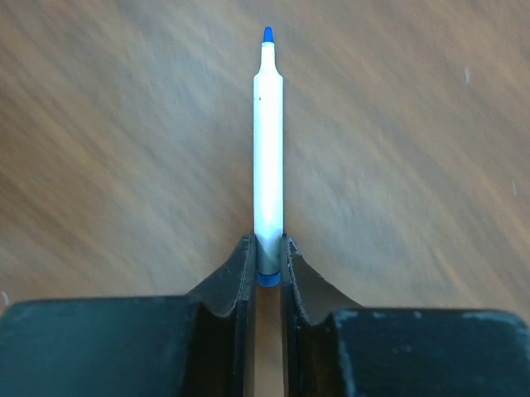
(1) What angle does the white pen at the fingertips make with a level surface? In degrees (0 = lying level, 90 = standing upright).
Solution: 3 degrees
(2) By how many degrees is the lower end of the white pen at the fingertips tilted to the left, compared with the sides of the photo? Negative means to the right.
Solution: 0
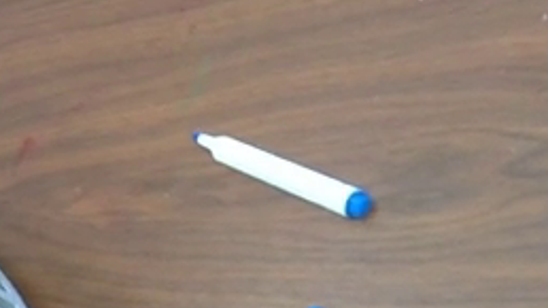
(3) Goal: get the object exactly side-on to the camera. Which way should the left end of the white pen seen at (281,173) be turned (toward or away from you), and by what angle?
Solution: turn it toward me by 37 degrees
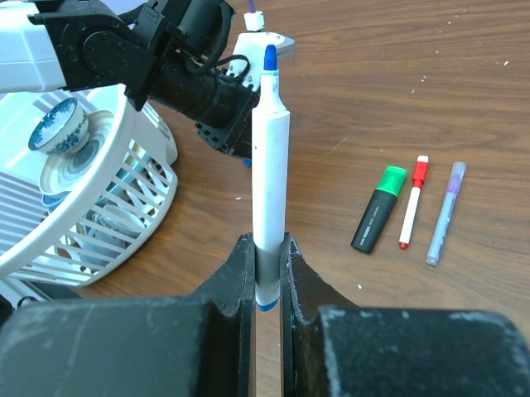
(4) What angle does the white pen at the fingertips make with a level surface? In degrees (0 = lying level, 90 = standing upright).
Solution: 48 degrees
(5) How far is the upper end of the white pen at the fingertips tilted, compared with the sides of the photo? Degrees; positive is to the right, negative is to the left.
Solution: 1
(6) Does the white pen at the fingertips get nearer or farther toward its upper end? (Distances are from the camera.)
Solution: nearer
